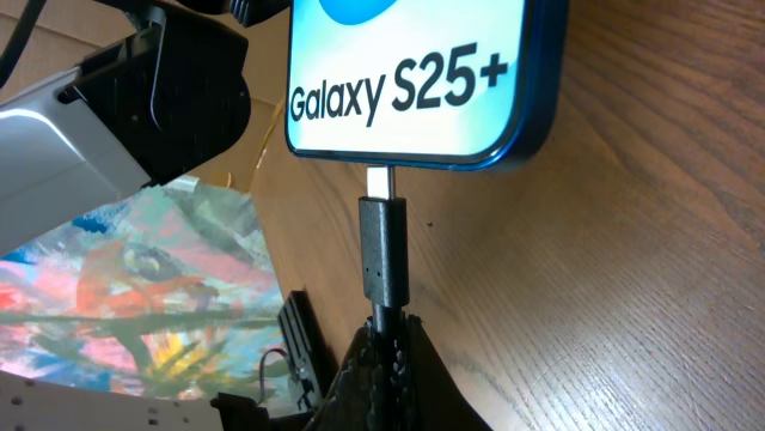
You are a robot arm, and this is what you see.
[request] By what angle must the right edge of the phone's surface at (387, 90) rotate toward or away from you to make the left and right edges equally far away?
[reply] Turn it away from me by 45 degrees.
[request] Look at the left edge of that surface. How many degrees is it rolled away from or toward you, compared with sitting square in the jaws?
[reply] Away by 45 degrees.
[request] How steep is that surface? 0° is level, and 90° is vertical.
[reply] 13 degrees.
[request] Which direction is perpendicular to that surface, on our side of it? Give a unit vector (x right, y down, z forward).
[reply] [-0.71, 0.04, -0.71]
